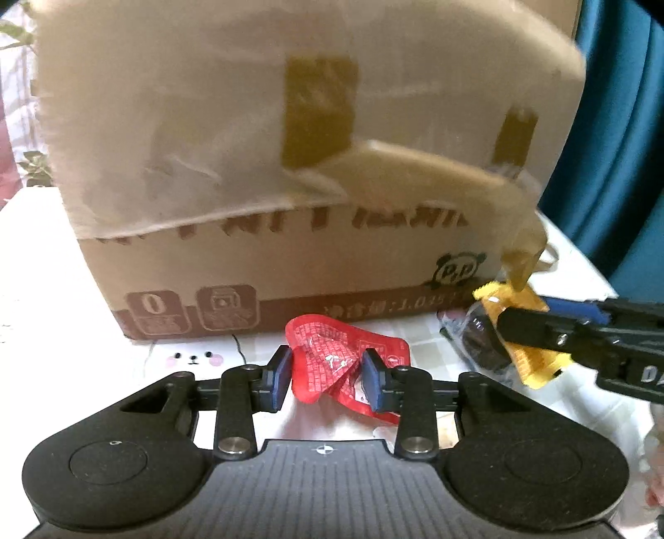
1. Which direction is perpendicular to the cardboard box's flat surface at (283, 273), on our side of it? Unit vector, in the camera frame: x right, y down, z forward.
(0.24, 0.71, -0.66)
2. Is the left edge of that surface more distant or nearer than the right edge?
Nearer.
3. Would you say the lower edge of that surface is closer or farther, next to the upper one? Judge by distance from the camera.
Farther.
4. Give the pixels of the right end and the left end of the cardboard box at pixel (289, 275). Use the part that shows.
(499, 256) and (82, 296)
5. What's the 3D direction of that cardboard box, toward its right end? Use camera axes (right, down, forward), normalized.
(0.96, -0.09, 0.26)
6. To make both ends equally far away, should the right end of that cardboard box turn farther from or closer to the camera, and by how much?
Turn it closer to the camera by 12°.
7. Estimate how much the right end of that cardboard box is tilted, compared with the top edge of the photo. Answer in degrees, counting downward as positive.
-5
